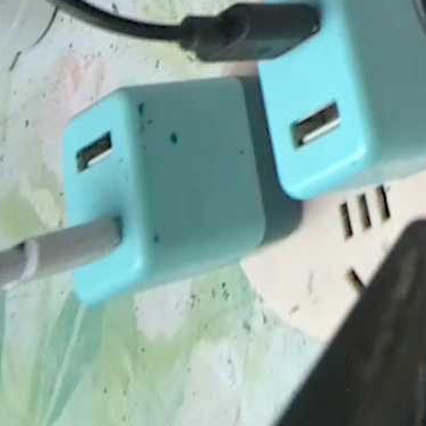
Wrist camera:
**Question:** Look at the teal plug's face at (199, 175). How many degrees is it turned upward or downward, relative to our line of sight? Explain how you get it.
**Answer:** Normal (right, down, forward): x=0.54, y=-0.19, z=-0.82
Result: 15 degrees upward

